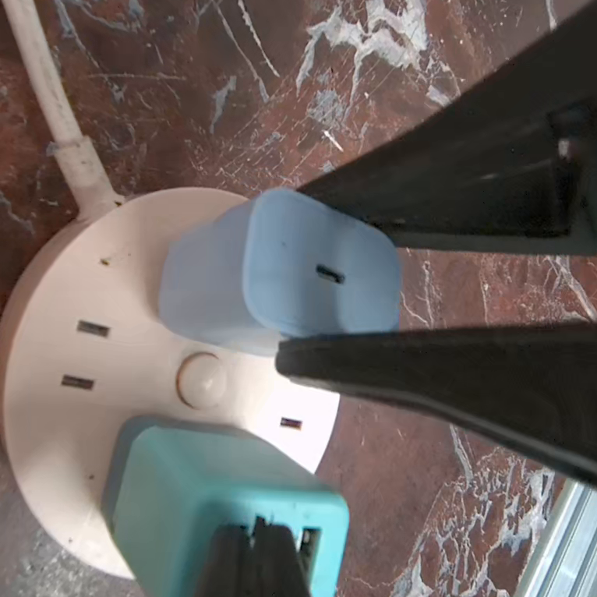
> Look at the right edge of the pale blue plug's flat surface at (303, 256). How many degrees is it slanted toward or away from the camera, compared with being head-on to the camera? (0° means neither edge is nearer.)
38° away from the camera
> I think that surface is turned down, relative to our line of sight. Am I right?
No
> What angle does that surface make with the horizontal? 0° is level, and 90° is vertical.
7°
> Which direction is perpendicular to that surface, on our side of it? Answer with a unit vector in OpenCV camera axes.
(0.61, -0.08, -0.79)
